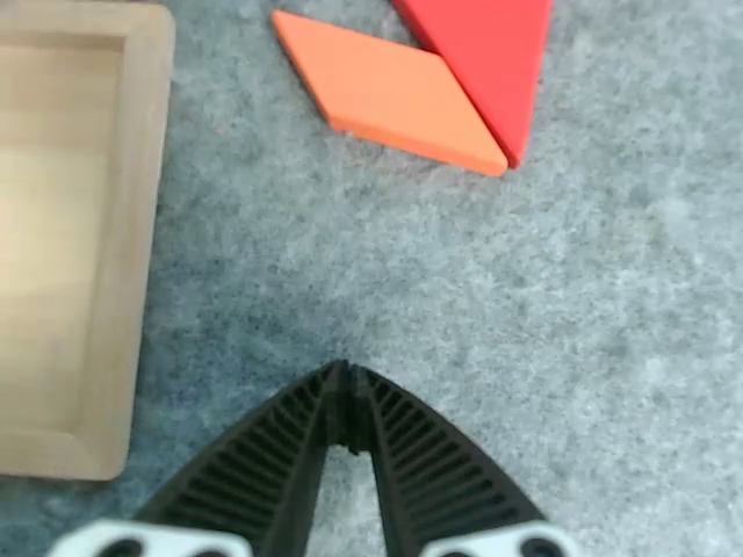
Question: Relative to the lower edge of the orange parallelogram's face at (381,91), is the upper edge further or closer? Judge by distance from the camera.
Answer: further

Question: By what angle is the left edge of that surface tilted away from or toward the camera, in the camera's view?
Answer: 1 degree toward the camera

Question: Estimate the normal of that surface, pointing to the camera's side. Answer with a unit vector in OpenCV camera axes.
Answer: x=0.00, y=-0.16, z=-0.99

